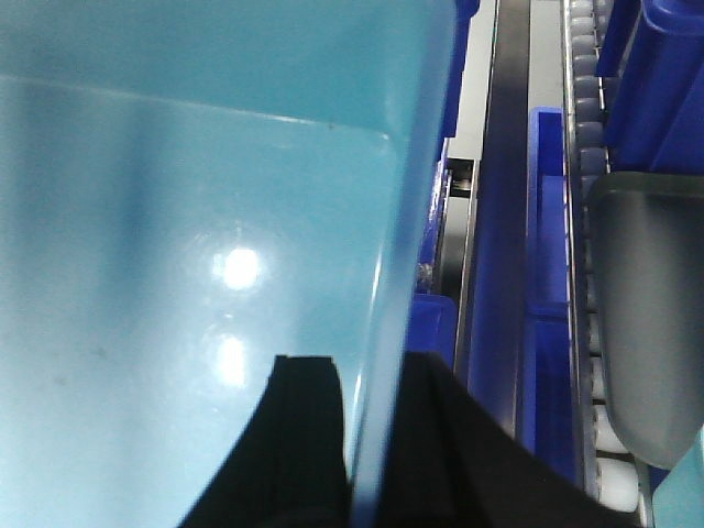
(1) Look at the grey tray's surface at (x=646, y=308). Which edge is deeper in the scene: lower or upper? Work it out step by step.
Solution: Normal (right, down, forward): (-0.14, -0.57, -0.81)
Result: the upper edge
